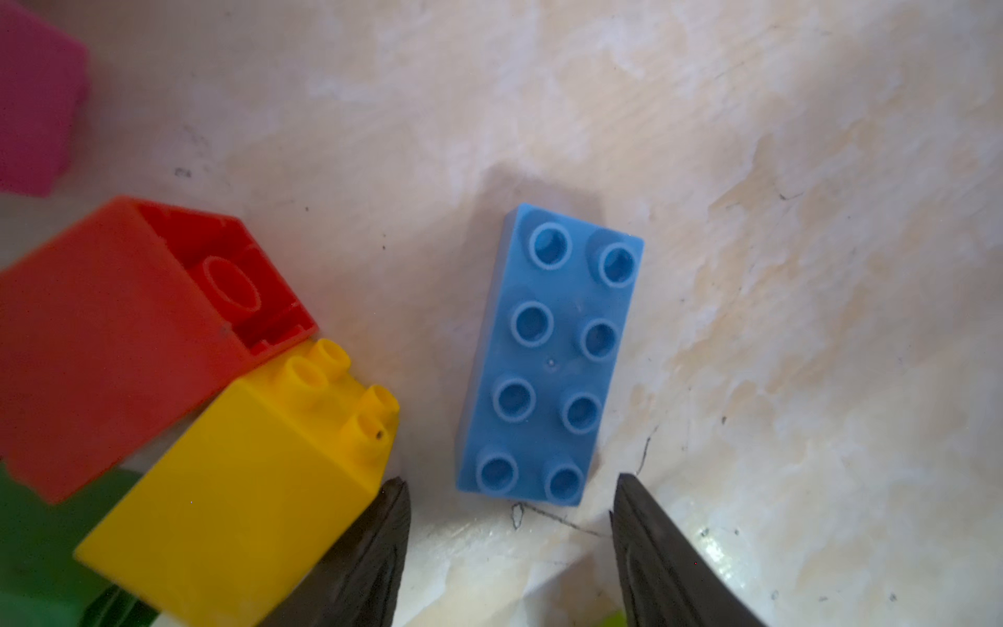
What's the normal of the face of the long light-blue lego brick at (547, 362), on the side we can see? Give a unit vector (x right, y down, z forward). x=0.12, y=0.11, z=-0.99
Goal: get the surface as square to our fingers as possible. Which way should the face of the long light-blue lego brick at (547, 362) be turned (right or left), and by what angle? turn it left by 8°
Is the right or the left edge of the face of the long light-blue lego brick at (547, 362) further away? right
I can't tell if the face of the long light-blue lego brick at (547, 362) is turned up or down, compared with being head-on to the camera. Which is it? down
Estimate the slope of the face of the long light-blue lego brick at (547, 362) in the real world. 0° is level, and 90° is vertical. 3°
